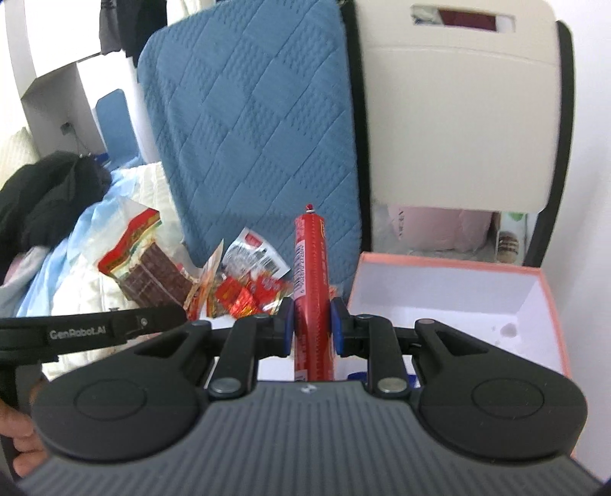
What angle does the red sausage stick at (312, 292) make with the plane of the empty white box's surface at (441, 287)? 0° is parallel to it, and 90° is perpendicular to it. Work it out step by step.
Ends: lower (315, 381); upper (309, 203)
Axis, upper to lower (right, down, forward): x=0.01, y=0.75, z=-0.66
Other normal: x=-0.25, y=0.61, z=-0.75
Result: 72°

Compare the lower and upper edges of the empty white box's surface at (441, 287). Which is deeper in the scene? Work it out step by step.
Normal (right, down, forward): x=-0.25, y=0.61, z=-0.75
Result: The lower edge

